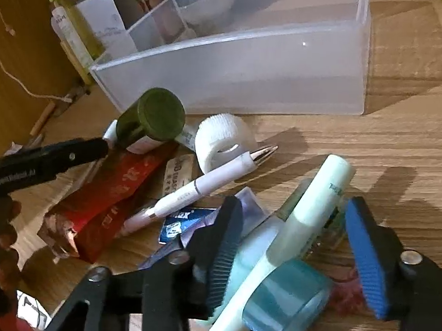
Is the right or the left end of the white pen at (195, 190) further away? the left end
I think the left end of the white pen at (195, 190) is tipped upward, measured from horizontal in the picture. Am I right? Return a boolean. false
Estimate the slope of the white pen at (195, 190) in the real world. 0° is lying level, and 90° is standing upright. 7 degrees
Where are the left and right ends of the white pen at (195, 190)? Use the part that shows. (115, 233) and (276, 147)
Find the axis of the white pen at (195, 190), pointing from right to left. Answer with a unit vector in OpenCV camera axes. x=-0.83, y=0.46, z=0.31
